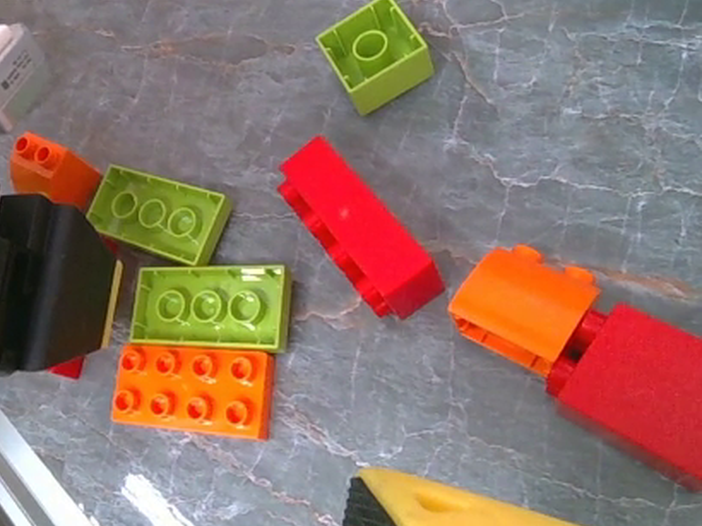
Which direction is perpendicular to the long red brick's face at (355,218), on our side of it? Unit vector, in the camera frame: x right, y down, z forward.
x=-0.24, y=-0.30, z=-0.92
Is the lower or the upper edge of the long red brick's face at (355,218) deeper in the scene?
upper
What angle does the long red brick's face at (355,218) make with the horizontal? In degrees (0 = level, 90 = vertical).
0 degrees
